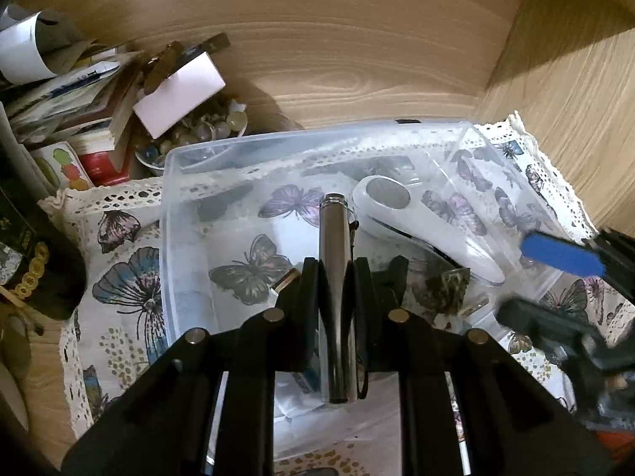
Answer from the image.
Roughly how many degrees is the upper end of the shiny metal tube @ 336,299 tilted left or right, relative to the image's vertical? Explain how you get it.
Ends: upper 333,193; lower 339,403
Result: Left by 2°
